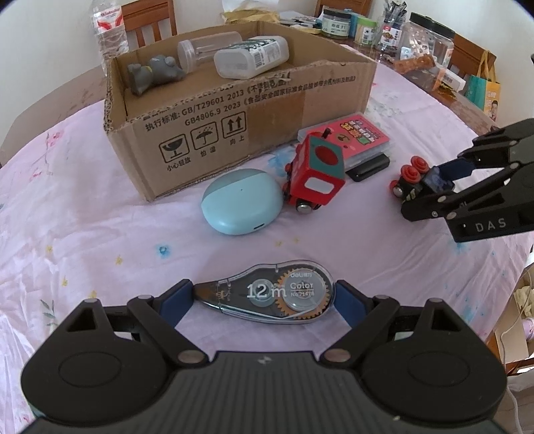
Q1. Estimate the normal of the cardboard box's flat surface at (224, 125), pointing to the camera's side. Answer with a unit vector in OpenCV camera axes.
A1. (0.52, 0.71, -0.47)

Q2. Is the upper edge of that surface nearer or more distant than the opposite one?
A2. Nearer.

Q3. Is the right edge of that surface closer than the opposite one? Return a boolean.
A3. False

